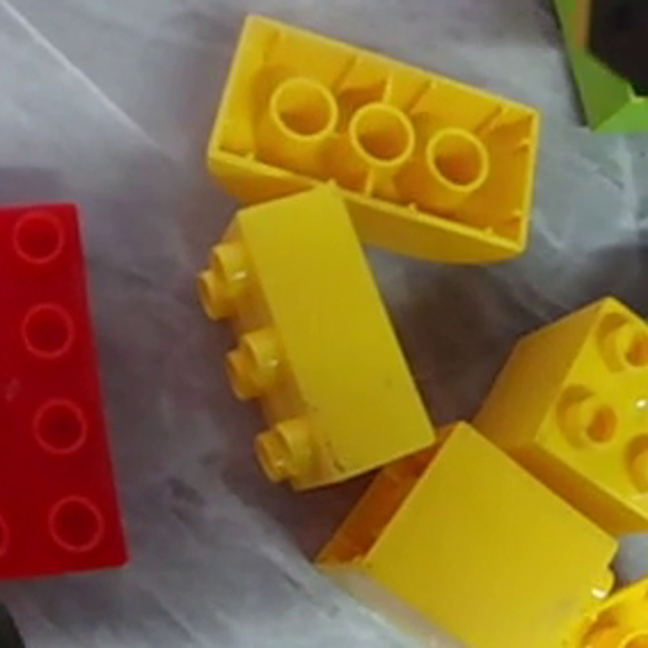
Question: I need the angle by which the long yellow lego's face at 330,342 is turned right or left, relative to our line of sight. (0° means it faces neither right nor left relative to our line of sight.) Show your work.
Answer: Normal (right, down, forward): [0.26, -0.22, -0.94]
Result: 16 degrees right.

